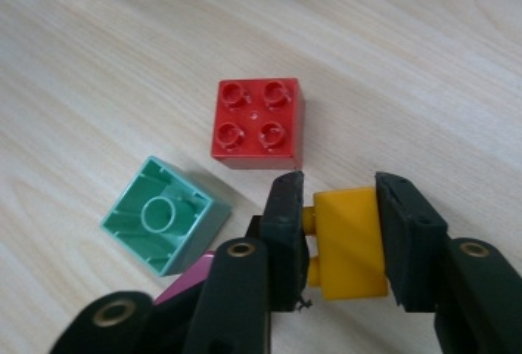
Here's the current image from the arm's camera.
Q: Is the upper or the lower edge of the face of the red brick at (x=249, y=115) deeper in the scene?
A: upper
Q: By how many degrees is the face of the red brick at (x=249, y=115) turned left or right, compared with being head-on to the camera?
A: 18° left
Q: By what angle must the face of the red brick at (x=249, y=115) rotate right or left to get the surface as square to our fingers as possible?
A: turn it 8° right
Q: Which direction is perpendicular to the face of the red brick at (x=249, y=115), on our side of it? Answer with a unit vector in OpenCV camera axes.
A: (-0.27, -0.21, -0.94)
